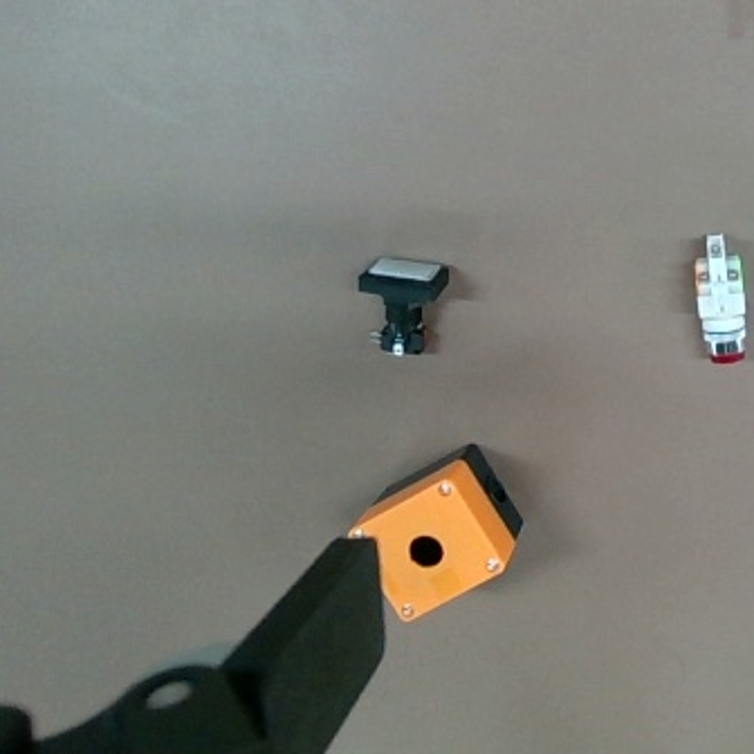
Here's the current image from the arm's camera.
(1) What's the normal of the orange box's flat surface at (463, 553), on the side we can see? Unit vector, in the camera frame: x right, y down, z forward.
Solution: x=-0.34, y=0.27, z=-0.90
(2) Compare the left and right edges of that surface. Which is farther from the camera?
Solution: left
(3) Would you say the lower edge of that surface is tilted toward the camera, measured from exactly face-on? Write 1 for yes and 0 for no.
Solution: 0
